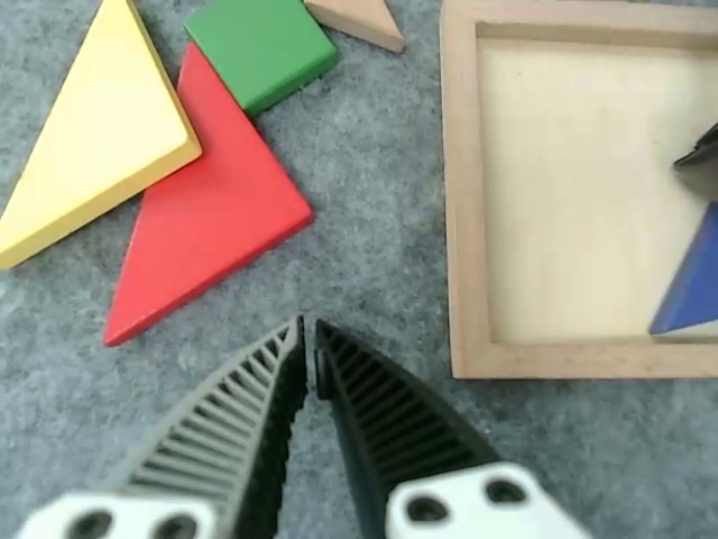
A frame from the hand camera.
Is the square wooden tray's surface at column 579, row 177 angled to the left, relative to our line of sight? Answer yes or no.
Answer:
No
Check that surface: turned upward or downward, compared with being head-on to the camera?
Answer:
Up
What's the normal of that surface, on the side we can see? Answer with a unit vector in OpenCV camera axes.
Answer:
[0.08, -0.19, -0.98]
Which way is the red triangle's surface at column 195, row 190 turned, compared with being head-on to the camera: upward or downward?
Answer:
Up
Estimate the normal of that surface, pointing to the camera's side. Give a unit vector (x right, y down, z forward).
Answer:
[0.01, -0.22, -0.98]
